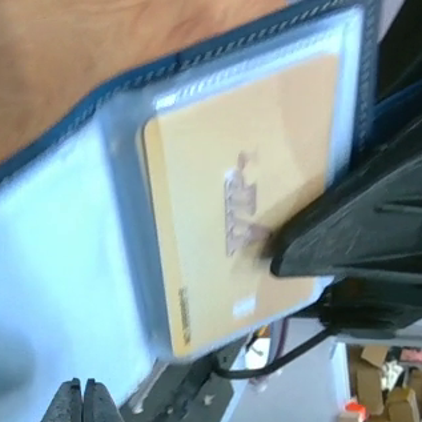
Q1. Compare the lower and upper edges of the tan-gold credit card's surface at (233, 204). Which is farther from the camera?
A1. lower

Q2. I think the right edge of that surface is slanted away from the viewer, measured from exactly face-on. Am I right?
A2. yes

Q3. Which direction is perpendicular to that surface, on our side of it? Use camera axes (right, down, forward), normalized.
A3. x=0.55, y=0.42, z=-0.72

